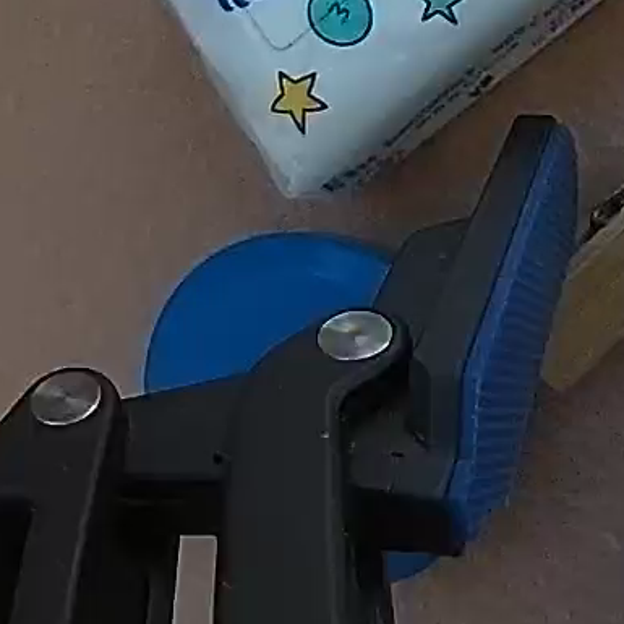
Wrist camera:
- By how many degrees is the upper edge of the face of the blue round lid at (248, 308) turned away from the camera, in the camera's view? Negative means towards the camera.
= -2
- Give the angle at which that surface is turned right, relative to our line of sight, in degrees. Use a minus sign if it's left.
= -25
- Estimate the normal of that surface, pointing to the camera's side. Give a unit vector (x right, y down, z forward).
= x=-0.37, y=0.03, z=-0.93
